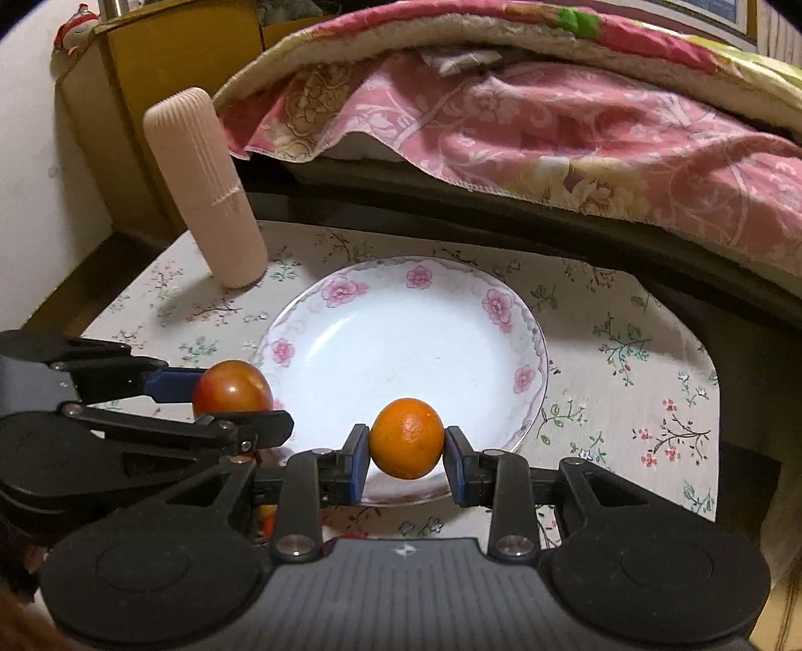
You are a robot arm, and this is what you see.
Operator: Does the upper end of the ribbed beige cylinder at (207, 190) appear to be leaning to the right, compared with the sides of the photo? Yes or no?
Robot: No.
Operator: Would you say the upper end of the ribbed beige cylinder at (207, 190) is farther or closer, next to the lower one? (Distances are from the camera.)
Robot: Closer.
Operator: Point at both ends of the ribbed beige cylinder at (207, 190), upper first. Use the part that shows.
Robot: (173, 95) and (249, 284)
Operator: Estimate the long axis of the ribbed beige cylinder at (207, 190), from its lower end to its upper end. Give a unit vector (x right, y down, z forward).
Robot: x=-0.09, y=-0.66, z=-0.75
